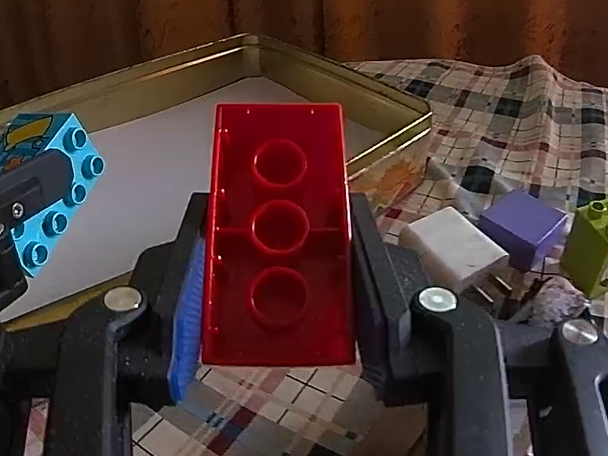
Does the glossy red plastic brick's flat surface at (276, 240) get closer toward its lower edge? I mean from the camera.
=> Yes
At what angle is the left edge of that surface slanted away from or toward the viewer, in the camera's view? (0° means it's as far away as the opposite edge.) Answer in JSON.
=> {"direction": "away", "degrees": 5}
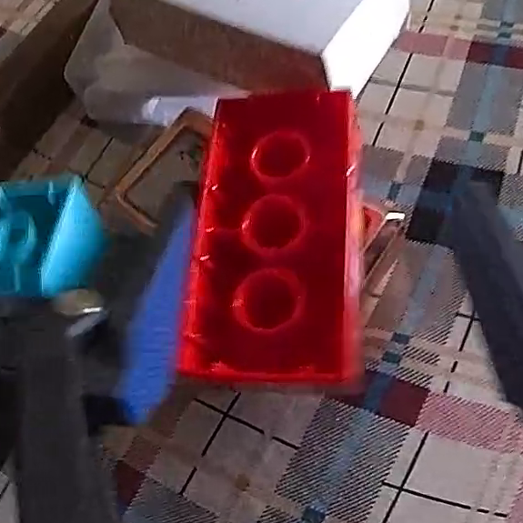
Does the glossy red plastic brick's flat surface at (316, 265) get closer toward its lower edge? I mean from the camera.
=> Yes
